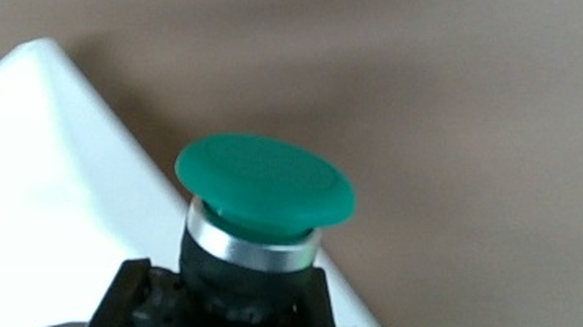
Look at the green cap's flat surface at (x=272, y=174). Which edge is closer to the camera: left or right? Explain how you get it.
Normal (right, down, forward): x=0.19, y=-0.88, z=-0.42
Result: Left
